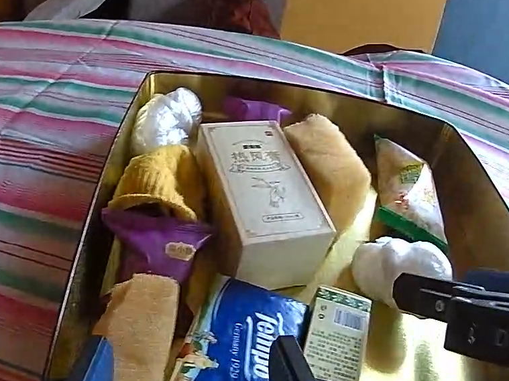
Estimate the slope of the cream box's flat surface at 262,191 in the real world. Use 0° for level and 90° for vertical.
4 deg

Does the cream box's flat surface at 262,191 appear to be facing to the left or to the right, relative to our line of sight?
right

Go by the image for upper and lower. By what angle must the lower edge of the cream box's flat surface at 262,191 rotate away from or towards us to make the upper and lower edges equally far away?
turn it away from us by 45 deg

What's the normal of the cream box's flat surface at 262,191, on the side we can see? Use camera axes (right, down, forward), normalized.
x=0.18, y=-0.70, z=-0.70

